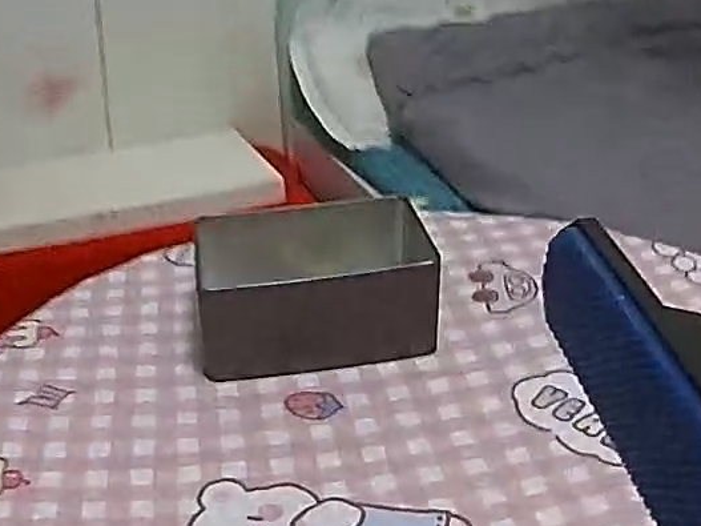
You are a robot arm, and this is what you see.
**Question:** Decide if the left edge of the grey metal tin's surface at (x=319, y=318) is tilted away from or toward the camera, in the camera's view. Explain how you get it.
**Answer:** Normal (right, down, forward): (0.20, 0.49, -0.85)
Result: Toward

